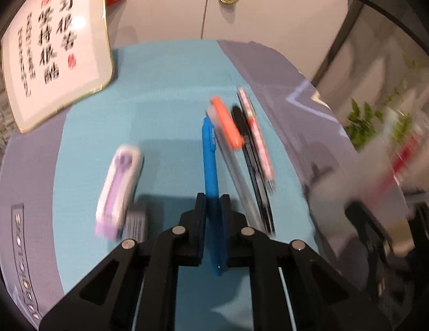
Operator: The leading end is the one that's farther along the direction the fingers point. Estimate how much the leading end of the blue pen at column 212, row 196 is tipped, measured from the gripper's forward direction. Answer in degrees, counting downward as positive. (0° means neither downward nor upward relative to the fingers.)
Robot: -50
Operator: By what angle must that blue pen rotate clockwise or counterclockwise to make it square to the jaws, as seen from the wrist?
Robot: turn it 6° CW
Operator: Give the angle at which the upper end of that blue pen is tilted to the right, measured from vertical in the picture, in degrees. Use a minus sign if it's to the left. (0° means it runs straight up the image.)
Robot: -5
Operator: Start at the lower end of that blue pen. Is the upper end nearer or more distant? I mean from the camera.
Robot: more distant
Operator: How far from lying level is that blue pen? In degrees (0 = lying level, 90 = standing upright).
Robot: 3°
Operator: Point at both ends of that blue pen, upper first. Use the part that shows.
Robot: column 206, row 116 and column 219, row 275
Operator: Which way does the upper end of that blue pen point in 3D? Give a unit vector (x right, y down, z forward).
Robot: (-0.08, -0.92, 0.38)
